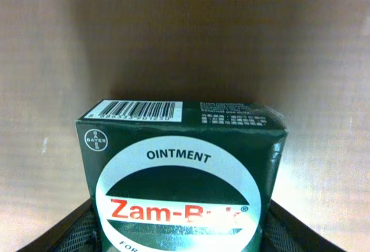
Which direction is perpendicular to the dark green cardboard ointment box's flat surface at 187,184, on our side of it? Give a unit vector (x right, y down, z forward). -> [-0.02, 0.32, -0.95]
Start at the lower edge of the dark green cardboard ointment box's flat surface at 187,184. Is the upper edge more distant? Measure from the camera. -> no
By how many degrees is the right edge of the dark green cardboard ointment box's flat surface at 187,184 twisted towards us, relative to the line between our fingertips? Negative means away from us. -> 4
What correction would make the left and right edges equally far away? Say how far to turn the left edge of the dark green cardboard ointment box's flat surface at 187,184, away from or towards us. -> turn it 1° towards us
